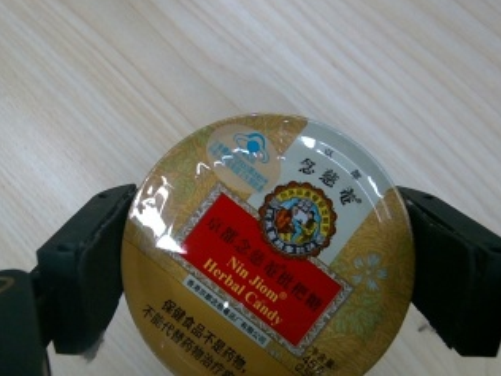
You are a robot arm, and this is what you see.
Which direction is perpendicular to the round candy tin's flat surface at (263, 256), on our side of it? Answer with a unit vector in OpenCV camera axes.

(0.05, 0.00, -1.00)

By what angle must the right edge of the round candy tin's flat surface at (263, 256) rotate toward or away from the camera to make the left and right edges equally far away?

Turn it 5° toward the camera.

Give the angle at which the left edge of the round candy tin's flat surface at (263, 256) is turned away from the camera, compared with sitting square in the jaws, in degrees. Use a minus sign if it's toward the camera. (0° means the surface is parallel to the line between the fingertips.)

1

